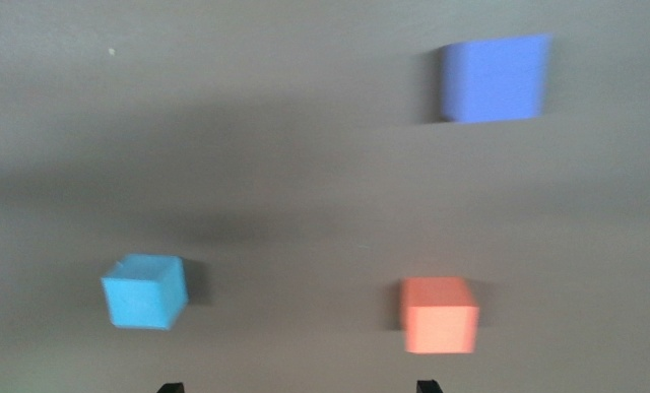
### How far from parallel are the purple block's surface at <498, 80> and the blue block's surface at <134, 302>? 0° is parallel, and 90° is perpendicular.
4 degrees

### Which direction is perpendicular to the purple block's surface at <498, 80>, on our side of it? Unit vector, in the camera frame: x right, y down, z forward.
[-0.06, 0.32, -0.94]

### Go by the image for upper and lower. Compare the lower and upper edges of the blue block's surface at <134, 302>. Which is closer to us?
the upper edge

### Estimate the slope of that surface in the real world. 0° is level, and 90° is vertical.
4 degrees

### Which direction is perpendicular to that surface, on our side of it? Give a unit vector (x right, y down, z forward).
[-0.05, 0.26, -0.96]

